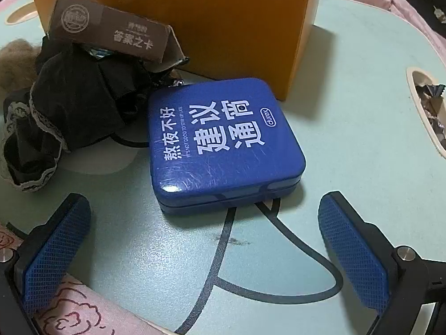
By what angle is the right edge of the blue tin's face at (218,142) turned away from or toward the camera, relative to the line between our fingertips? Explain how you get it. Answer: Normal (right, down, forward): (0.03, -0.50, -0.86)
Line between the fingertips: (1.00, 0.00, 0.07)
Result: 2° toward the camera
